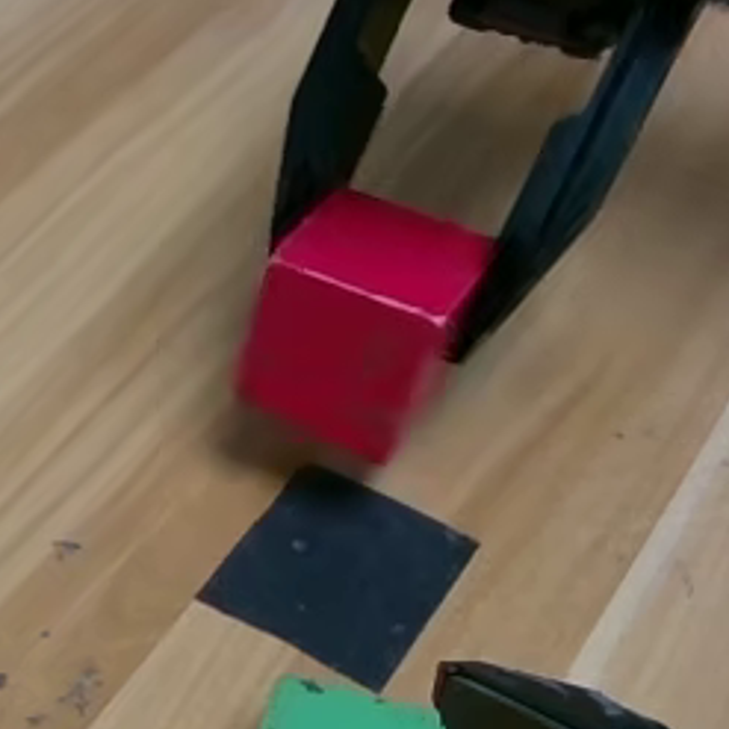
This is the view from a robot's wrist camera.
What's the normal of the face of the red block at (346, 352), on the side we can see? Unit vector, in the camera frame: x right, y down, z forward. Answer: (-0.35, 0.46, -0.82)
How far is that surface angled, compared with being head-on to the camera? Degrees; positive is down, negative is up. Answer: 29
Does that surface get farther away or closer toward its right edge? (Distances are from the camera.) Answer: Closer.
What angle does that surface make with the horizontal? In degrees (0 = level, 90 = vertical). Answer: 82 degrees.
